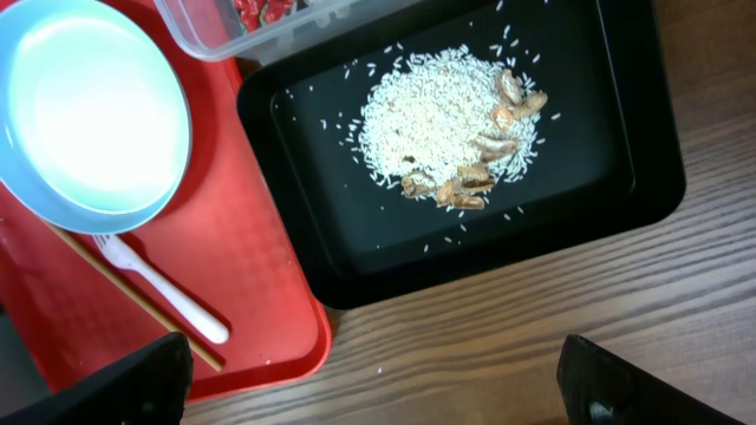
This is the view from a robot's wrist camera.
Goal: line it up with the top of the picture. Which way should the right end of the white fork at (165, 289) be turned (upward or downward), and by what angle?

Turn it 39° up

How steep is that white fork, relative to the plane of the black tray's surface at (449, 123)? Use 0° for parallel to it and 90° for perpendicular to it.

0°

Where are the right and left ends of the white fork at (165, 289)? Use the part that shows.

(227, 339) and (97, 234)

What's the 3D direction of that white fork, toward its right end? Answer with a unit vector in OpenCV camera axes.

[0.75, 0.65, 0.09]

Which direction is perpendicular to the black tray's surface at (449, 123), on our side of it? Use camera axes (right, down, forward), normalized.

[-0.09, 0.25, -0.96]

